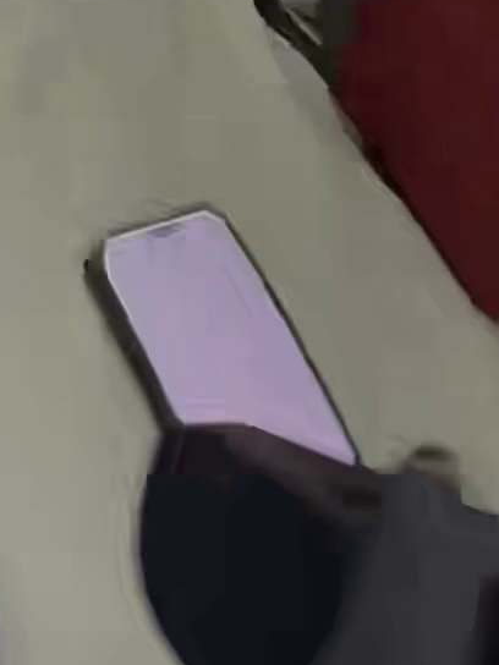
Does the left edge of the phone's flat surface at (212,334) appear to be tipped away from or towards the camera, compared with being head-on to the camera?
towards
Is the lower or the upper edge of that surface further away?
upper
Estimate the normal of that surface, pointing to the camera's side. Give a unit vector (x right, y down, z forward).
[0.58, -0.46, -0.67]
